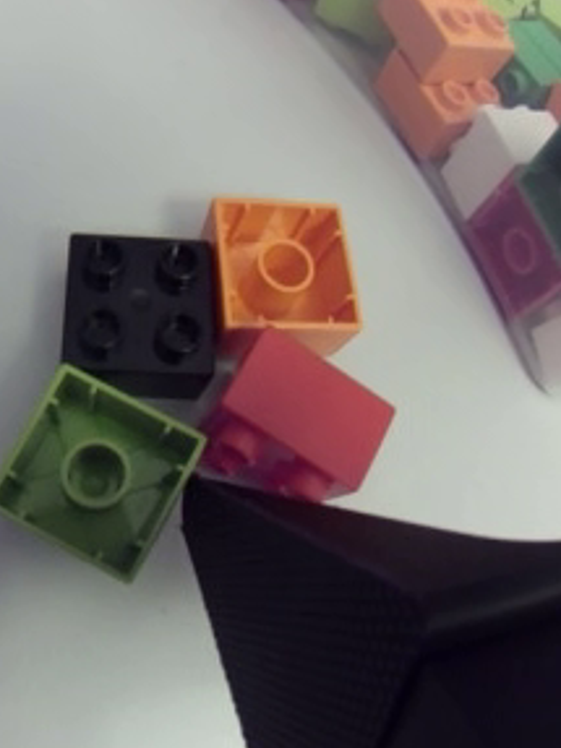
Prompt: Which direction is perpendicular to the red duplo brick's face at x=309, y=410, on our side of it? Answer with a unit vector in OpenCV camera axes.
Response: x=0.31, y=-0.27, z=-0.91

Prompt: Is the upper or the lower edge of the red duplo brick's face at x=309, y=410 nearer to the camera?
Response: lower

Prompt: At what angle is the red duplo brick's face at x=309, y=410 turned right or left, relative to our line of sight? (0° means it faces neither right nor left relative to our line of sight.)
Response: 21 degrees right

